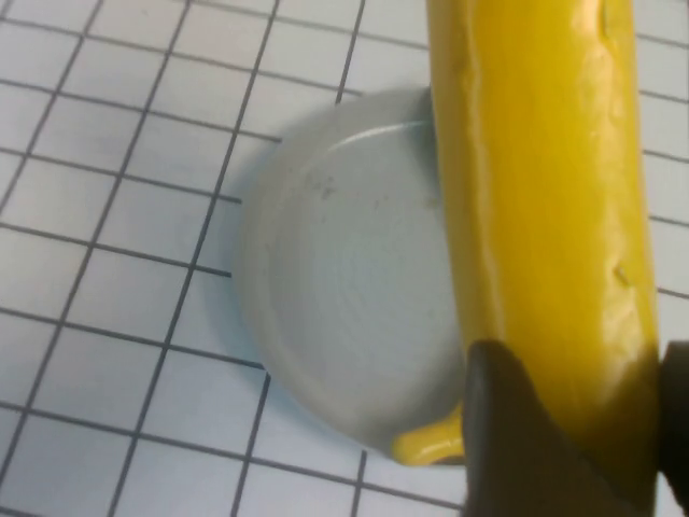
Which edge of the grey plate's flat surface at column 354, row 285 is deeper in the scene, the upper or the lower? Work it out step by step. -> Normal (right, down, forward): (0.07, -0.41, -0.91)
Result: Upper
